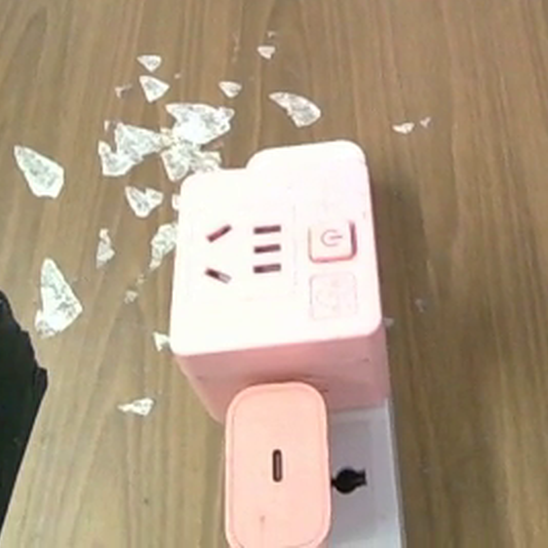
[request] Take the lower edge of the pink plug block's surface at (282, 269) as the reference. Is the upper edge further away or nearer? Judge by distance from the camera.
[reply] Further away.
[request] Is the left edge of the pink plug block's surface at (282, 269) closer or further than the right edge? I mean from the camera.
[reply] Further.
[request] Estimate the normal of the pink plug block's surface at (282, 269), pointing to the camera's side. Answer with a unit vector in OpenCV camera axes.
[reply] [-0.15, -0.43, -0.89]
